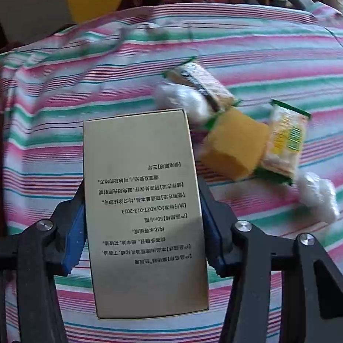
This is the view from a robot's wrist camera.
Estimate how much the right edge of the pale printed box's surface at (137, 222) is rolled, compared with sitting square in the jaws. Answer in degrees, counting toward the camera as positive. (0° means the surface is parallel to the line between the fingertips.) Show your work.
Normal (right, down, forward): (0.05, -0.22, -0.97)
Line between the fingertips: (0.99, -0.01, 0.13)
Result: 4

